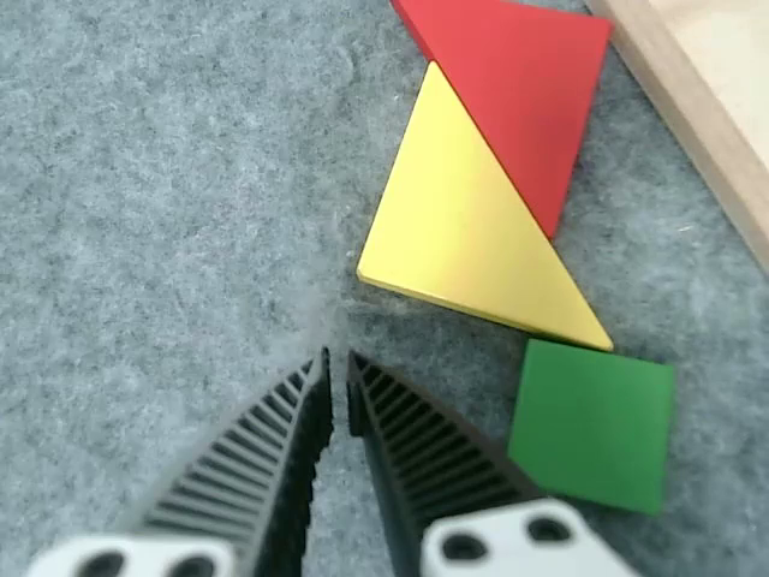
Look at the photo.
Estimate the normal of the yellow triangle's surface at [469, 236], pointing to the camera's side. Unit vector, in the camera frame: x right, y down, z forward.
x=-0.08, y=-0.25, z=-0.96

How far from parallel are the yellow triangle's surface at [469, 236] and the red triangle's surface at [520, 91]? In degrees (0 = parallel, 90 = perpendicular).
3°.

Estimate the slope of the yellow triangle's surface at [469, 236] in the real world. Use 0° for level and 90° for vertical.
4°.

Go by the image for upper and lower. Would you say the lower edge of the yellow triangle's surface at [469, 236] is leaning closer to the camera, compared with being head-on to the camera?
Yep.

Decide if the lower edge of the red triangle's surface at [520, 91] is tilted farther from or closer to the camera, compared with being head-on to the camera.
Closer.

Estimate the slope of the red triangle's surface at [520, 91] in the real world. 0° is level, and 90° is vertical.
1°.

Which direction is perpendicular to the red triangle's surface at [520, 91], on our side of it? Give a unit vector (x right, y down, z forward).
x=-0.12, y=-0.21, z=-0.97

